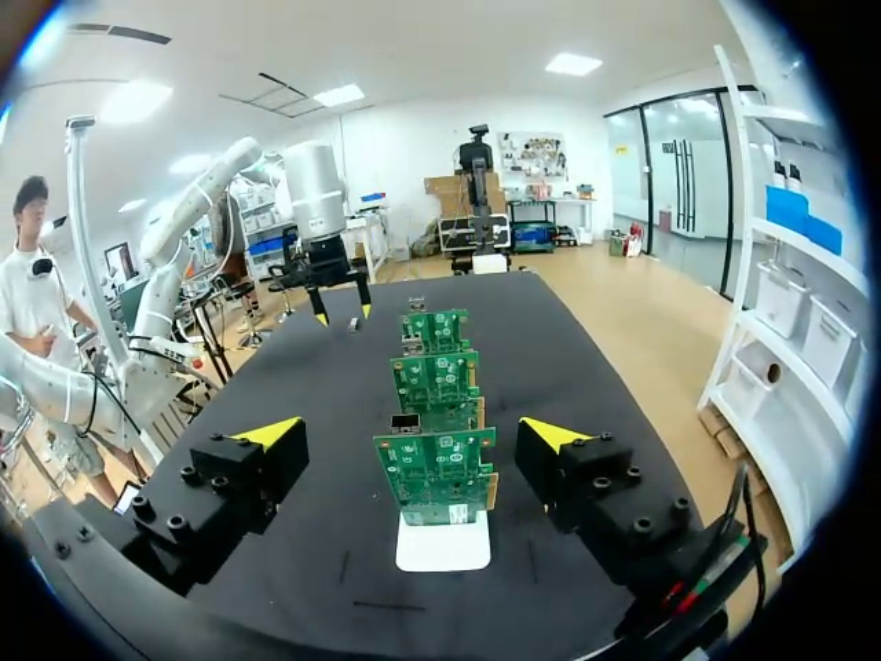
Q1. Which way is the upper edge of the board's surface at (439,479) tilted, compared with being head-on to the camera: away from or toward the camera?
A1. Toward

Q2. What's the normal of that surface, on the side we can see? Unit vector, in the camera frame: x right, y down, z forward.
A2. (0.02, 0.47, -0.88)

